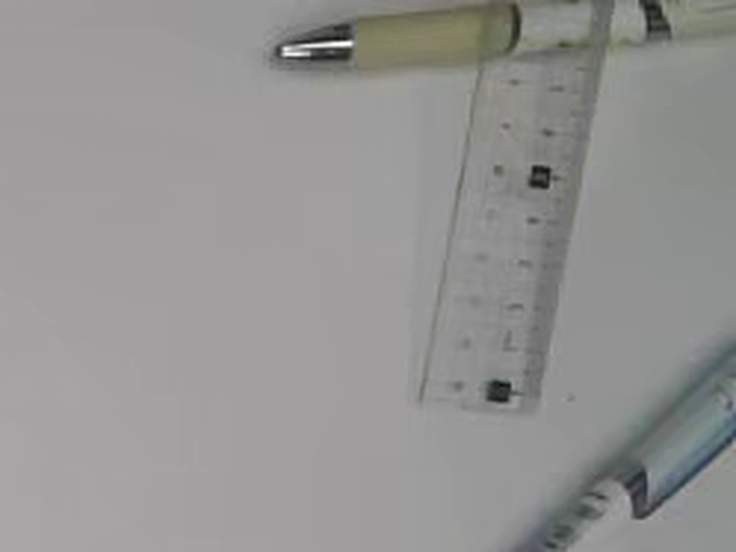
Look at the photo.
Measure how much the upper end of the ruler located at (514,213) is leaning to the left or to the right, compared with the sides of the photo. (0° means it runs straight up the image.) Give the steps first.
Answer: Ends: upper (553,1); lower (477,409)
Result: 10° right
